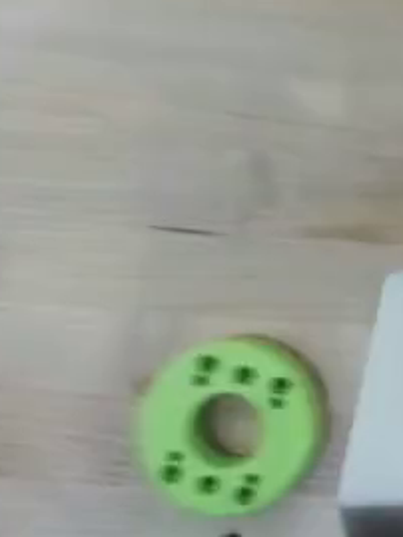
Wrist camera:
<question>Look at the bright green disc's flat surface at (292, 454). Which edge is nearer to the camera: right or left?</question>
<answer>Right</answer>
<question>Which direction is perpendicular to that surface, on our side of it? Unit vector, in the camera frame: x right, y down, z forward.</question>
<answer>(-0.39, 0.05, -0.92)</answer>
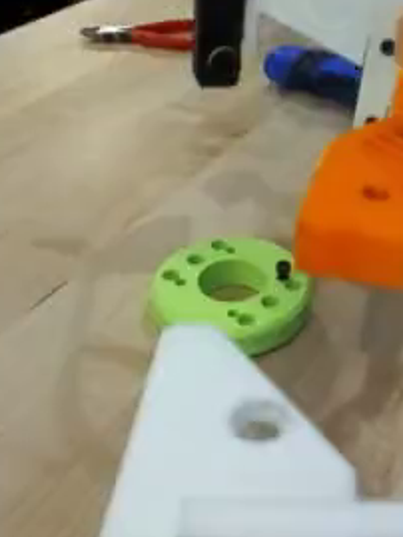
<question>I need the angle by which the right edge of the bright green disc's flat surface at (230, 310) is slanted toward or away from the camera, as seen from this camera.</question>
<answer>Toward by 4 deg</answer>
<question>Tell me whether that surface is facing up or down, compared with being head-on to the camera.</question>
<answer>Up</answer>
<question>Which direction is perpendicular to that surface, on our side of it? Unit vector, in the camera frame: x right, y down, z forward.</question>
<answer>(-0.06, -0.78, -0.62)</answer>
